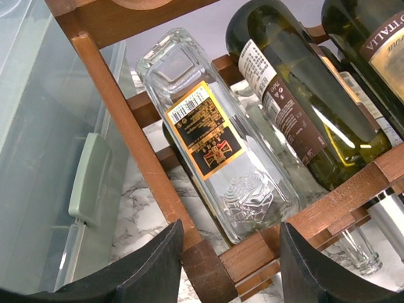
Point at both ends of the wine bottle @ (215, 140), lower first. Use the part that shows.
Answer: (267, 229) and (156, 39)
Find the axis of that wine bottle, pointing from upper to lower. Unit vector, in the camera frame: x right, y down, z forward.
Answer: (0.45, 0.80, -0.38)
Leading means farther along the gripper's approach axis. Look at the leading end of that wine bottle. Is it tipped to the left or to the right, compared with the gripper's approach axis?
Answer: to the left
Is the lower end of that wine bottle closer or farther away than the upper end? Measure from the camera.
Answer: closer
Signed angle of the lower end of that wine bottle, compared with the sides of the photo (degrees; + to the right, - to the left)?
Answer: 30
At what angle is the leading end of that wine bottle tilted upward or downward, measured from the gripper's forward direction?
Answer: upward by 26 deg
